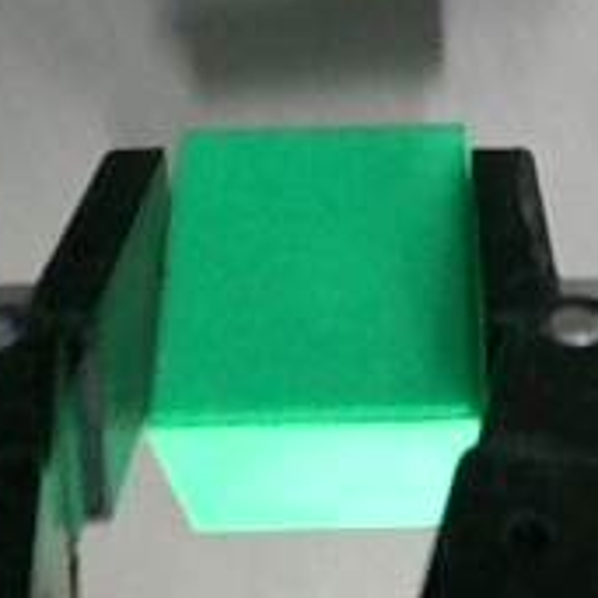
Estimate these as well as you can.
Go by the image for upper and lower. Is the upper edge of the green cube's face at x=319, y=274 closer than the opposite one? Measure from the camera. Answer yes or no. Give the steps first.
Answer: Normal (right, down, forward): x=-0.11, y=-0.49, z=-0.87
Result: no
